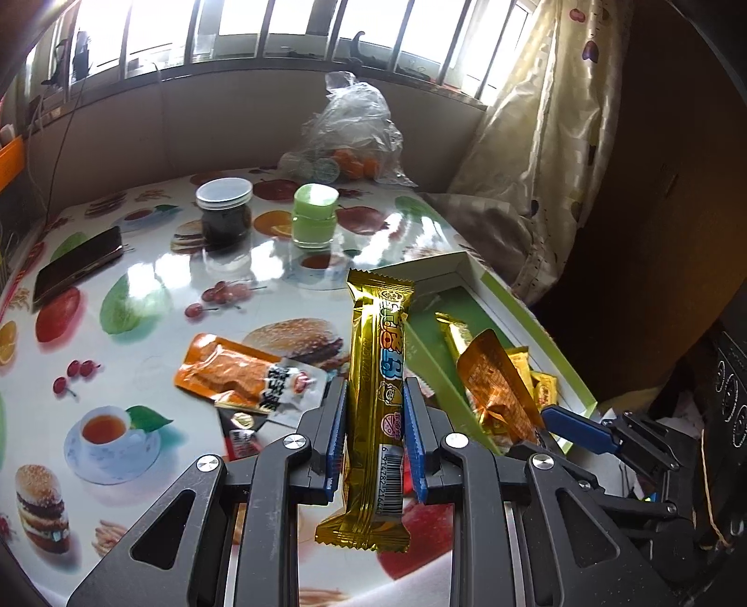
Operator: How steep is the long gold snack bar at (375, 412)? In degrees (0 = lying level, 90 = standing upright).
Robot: 11°.
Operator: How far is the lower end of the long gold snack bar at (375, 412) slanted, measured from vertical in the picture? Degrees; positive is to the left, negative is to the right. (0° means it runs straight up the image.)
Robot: 2
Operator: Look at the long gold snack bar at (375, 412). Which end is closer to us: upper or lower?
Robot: Lower.
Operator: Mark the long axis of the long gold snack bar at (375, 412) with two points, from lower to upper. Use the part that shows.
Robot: (370, 550) and (380, 271)
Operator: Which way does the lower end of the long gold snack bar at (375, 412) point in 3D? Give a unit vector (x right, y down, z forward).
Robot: (-0.04, 0.84, -0.54)
